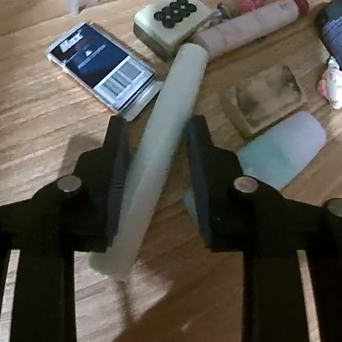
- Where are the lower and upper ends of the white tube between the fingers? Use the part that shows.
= 111,277 and 193,44
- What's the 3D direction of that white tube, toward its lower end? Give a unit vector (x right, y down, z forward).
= x=-0.28, y=0.92, z=-0.28
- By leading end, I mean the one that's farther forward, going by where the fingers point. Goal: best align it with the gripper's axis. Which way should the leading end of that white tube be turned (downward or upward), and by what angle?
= turn it 36° downward
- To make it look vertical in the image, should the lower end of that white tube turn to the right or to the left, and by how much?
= turn it 19° to the right
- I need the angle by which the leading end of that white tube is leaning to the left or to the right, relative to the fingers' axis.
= 22° to the right
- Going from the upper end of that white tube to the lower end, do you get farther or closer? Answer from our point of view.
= closer
